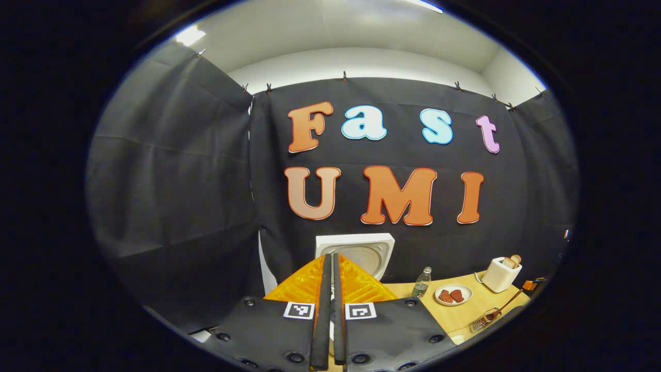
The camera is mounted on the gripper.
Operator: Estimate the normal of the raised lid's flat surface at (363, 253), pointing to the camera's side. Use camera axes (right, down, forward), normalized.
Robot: (0.13, 0.22, -0.97)
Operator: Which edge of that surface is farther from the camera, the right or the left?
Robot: Right
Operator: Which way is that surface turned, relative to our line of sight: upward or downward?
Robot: Down
